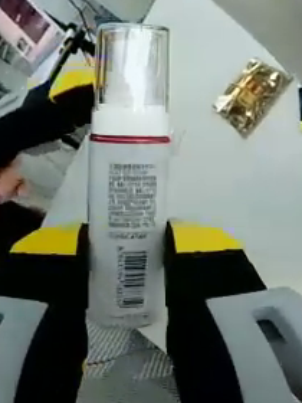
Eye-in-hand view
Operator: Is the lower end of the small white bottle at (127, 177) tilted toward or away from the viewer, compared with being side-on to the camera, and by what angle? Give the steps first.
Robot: Ends: lower (129, 327); upper (125, 24)
Axis, upper to lower (right, down, forward): x=0.00, y=0.96, z=0.28
Result: 15° away from the viewer.
